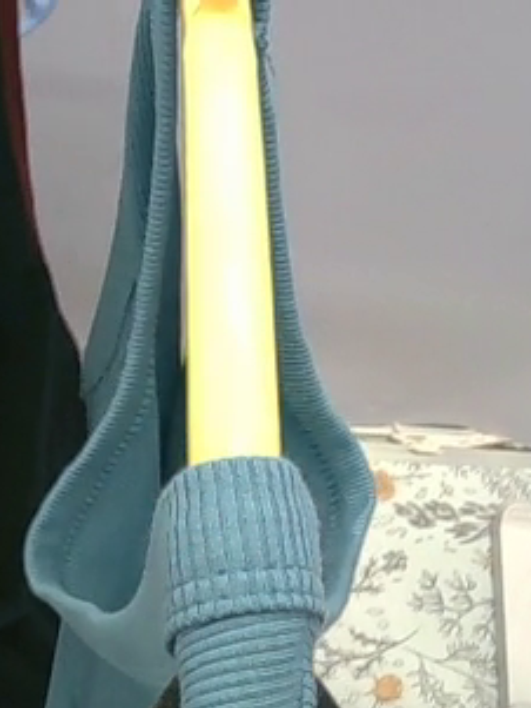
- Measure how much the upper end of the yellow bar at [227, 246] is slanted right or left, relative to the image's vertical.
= 2 degrees left
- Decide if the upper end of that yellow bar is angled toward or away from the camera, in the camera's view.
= away
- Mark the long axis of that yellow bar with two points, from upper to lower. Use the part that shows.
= [217, 0] and [236, 460]
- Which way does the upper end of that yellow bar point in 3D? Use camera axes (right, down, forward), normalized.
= (-0.05, -0.87, 0.49)
